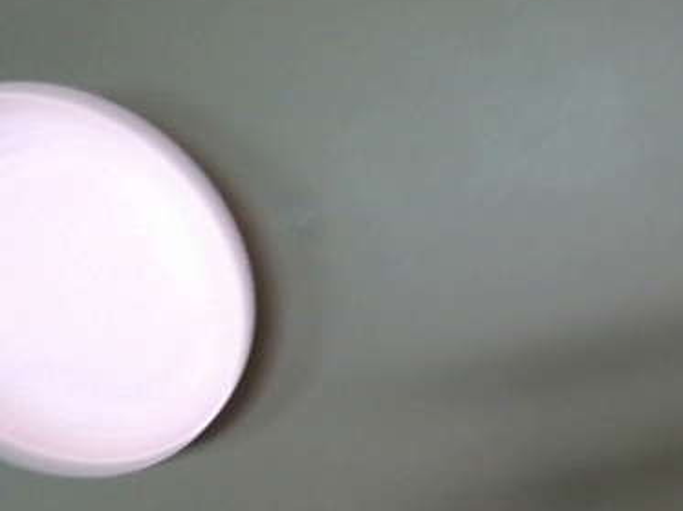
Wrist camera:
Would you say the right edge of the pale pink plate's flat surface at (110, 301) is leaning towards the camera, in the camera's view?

Yes

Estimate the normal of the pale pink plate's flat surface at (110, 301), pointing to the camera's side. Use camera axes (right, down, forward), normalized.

(-0.31, 0.03, -0.95)

